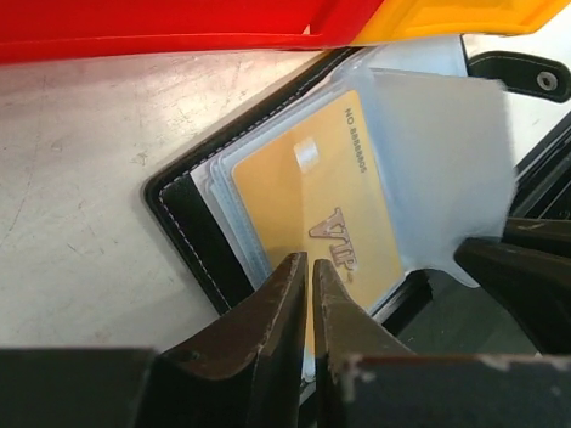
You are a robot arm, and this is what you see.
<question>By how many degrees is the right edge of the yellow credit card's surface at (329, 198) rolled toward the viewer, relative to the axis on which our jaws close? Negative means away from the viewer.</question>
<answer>-44</answer>
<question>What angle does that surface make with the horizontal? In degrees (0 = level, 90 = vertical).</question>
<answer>1 deg</answer>
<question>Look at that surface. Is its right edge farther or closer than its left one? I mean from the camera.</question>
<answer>farther</answer>
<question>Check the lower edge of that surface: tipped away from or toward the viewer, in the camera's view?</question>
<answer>away</answer>
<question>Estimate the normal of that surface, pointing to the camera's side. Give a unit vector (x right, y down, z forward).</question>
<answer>x=0.63, y=0.18, z=-0.76</answer>
